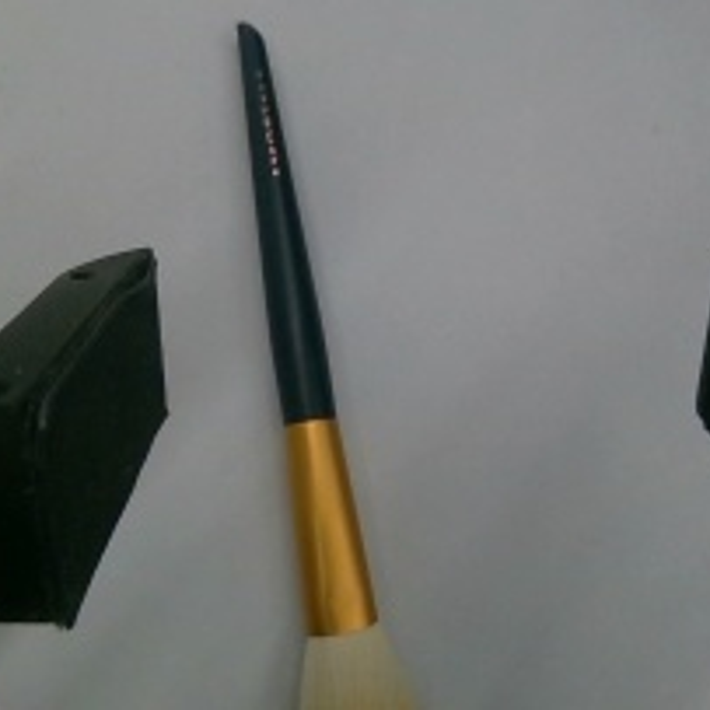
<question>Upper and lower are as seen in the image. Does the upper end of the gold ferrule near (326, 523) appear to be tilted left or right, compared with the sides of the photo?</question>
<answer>left</answer>
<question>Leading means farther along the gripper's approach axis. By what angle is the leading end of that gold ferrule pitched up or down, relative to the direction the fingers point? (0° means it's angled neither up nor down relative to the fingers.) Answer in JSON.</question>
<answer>{"direction": "up", "degrees": 60}</answer>
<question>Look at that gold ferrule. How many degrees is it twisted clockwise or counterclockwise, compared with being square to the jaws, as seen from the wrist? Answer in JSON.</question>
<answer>{"direction": "counterclockwise", "degrees": 10}</answer>
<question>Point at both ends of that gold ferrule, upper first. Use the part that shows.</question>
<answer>(311, 420) and (341, 634)</answer>
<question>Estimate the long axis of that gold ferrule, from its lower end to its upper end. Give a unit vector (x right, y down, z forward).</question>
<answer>[-0.15, -0.98, 0.13]</answer>
